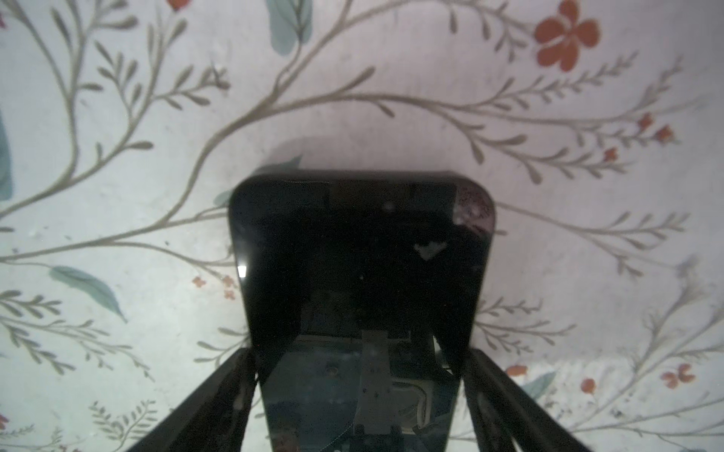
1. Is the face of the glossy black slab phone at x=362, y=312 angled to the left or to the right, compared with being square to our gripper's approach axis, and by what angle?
to the left by 3°
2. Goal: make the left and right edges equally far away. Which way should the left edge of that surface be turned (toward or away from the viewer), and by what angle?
turn it toward the viewer by 2°
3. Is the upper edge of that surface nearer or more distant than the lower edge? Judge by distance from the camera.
nearer
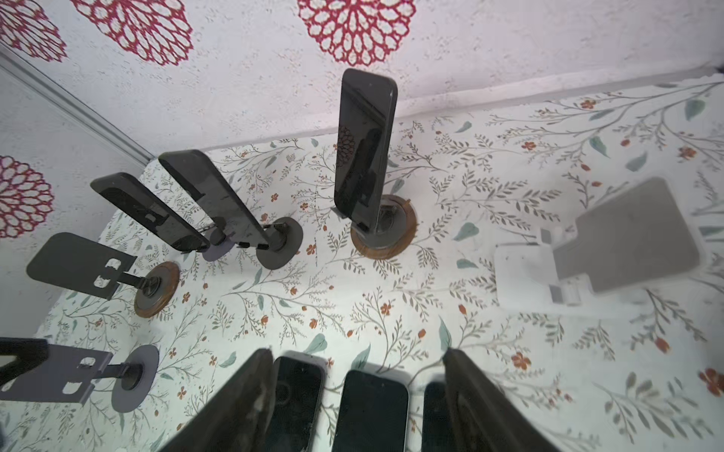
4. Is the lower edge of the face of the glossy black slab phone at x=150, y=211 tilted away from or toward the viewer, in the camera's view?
away from the viewer
